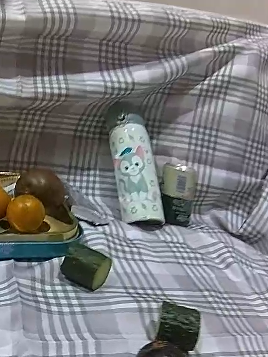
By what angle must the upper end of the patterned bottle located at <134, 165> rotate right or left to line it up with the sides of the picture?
turn it 12° right
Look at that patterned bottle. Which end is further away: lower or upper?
upper
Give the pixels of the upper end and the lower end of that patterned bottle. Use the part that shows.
<119, 104> and <145, 228>
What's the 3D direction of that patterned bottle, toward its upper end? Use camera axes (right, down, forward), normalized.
[-0.15, -0.92, 0.36]
